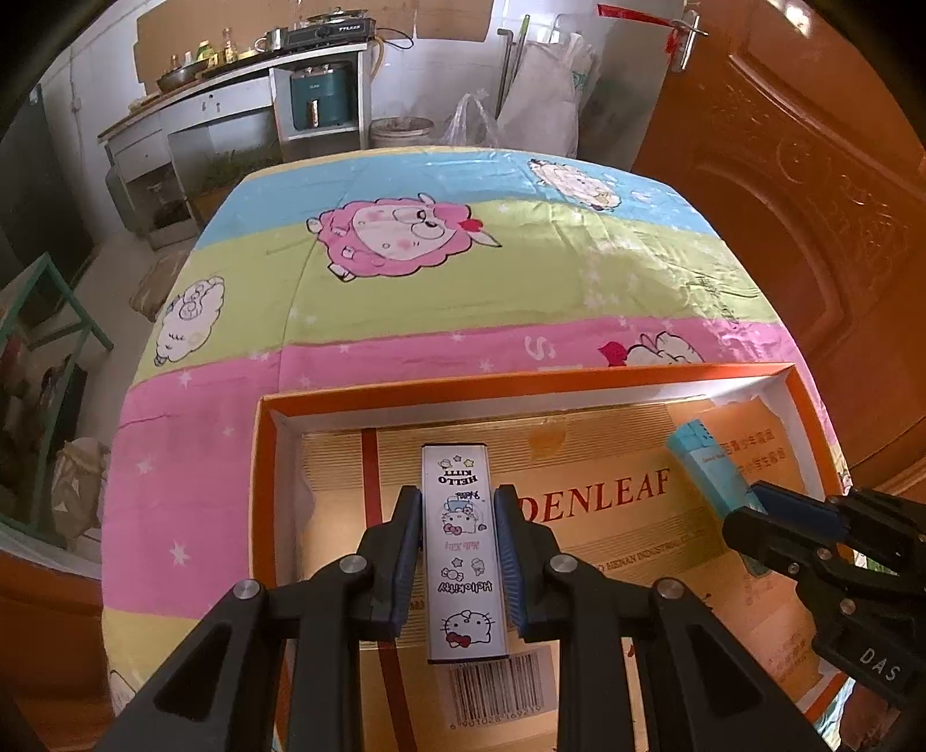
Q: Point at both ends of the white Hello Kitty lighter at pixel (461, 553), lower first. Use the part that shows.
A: (468, 662) and (455, 442)
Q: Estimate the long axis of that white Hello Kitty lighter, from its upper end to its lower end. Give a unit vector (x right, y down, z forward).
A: (0.06, 0.76, -0.64)
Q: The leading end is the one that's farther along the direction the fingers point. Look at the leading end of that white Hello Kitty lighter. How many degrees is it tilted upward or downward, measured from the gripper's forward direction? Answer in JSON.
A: {"direction": "up", "degrees": 39}
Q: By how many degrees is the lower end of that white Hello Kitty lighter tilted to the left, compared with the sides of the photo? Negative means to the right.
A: -3
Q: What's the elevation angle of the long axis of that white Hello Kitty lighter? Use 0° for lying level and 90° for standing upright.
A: 6 degrees
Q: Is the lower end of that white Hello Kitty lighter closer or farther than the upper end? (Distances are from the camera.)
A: Closer
